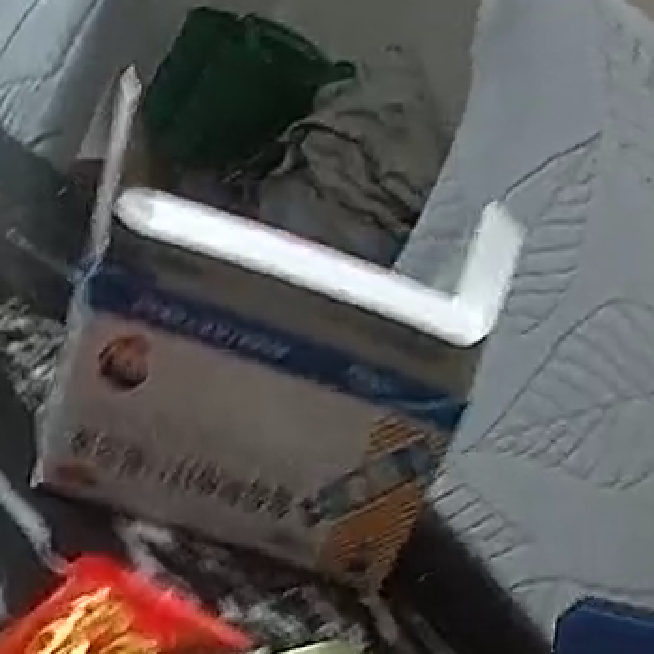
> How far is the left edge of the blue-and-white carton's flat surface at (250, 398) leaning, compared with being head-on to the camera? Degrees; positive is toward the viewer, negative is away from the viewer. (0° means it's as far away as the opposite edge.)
7
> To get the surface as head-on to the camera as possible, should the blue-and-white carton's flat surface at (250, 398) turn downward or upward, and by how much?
Turn it 27° upward.
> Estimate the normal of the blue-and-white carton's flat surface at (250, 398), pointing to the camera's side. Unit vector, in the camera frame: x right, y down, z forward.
(0.17, 0.40, -0.90)
